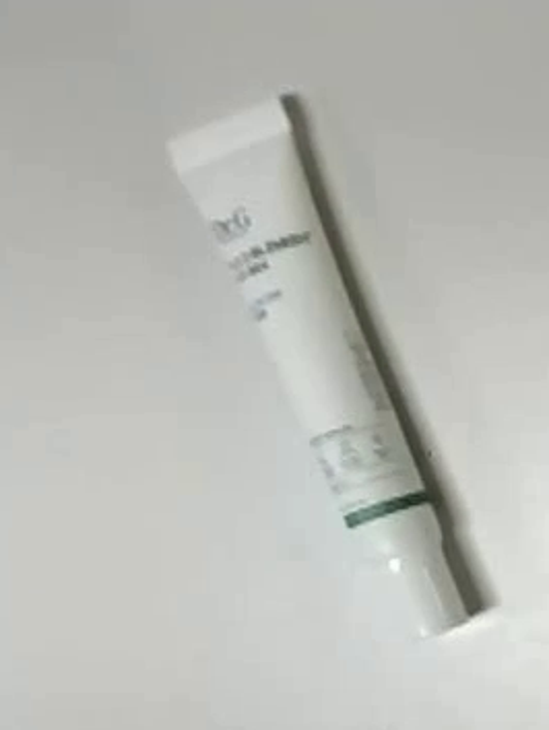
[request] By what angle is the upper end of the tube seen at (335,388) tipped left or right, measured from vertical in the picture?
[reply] left by 24 deg
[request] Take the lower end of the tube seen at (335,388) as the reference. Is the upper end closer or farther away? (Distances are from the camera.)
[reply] farther away
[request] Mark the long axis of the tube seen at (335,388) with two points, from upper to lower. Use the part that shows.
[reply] (215,115) and (441,631)
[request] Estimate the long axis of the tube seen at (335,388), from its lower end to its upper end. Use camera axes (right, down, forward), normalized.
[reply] (-0.35, -0.92, 0.16)
